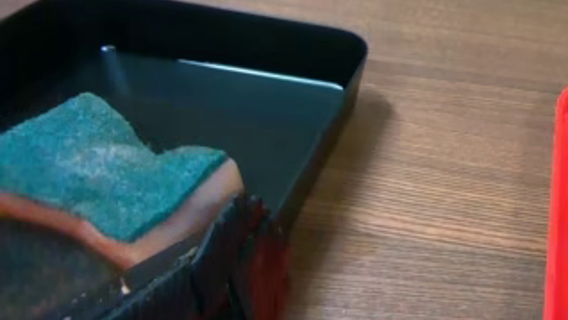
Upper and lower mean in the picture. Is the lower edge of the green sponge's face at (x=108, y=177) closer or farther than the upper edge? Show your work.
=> Normal (right, down, forward): [-0.19, -0.61, -0.77]
Result: Closer
